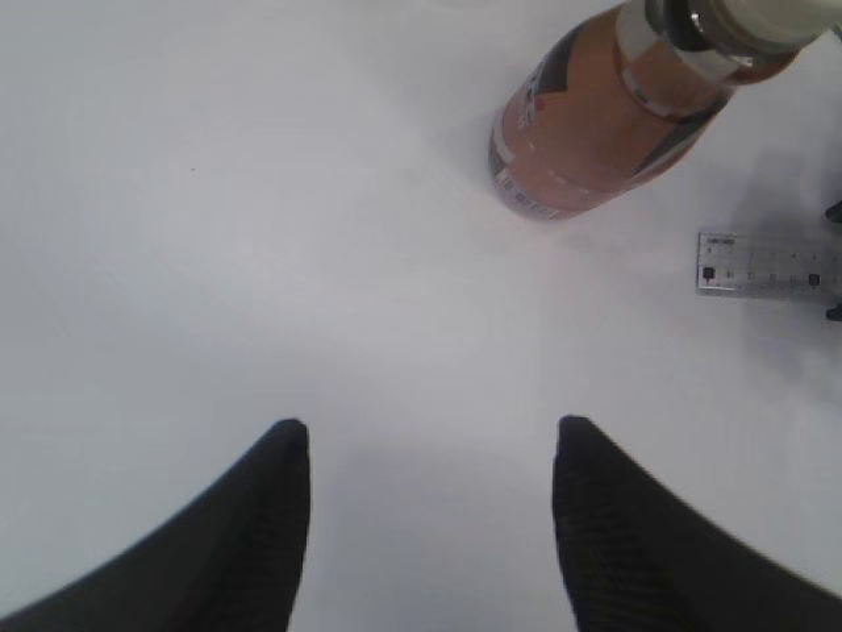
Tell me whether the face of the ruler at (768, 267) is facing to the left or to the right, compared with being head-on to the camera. to the right
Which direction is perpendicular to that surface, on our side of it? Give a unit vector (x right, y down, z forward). (0.14, -0.03, -0.99)
